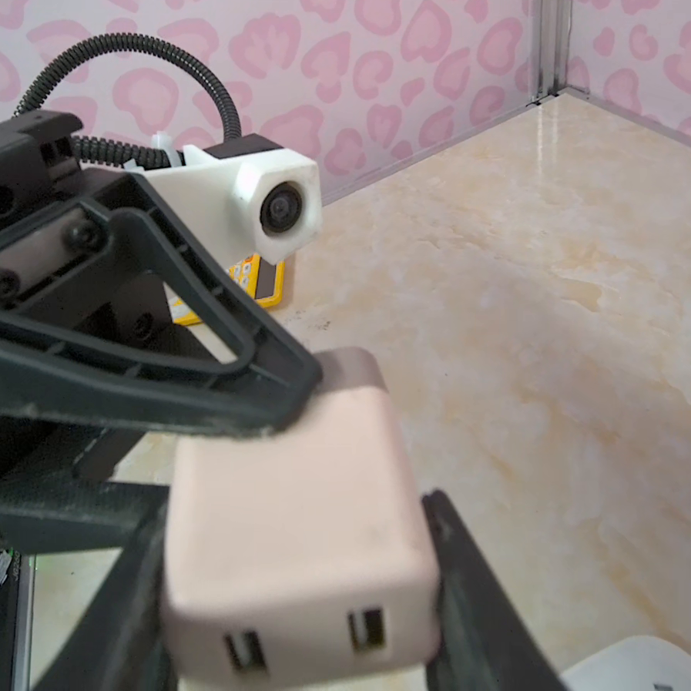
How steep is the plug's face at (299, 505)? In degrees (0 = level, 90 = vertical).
10 deg
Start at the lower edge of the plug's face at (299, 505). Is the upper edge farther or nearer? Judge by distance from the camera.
farther
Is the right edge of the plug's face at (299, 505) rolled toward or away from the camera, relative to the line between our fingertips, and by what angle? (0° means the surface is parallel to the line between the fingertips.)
7 deg toward
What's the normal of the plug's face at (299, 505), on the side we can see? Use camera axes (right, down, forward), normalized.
[-0.06, -0.72, -0.69]
